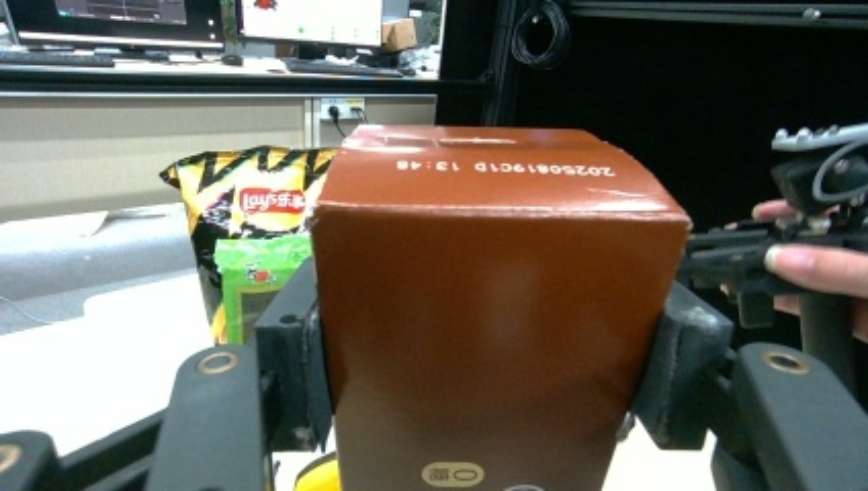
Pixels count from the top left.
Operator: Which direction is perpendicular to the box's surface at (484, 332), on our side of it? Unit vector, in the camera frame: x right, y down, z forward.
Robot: x=0.03, y=0.46, z=-0.89
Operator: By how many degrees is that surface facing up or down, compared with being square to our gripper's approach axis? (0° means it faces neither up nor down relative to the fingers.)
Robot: Down by 10°.
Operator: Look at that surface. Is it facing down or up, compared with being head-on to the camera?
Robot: Down.
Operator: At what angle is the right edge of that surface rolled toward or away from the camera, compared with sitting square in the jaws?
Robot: Away by 2°.
